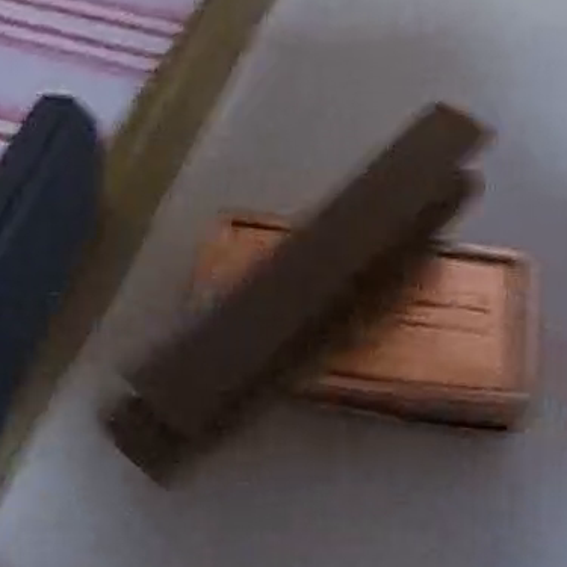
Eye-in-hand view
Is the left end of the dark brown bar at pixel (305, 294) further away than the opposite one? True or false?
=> false
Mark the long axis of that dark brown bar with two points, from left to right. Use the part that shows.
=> (120, 449) and (482, 128)
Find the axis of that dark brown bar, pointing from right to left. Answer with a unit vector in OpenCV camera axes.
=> x=-0.70, y=0.64, z=-0.31
